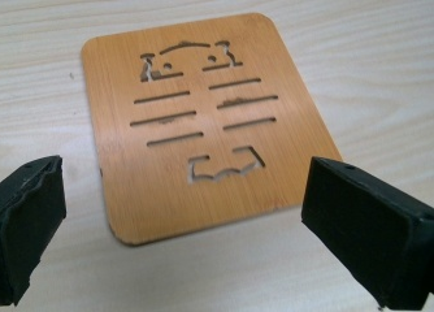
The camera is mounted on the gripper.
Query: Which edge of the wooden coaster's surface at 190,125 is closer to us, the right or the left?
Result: Left
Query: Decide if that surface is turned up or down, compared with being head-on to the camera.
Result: Up
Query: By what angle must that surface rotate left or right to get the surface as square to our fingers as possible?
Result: Turn it left by 2°
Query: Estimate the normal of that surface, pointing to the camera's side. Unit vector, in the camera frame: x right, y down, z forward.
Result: (0.21, -0.37, -0.90)
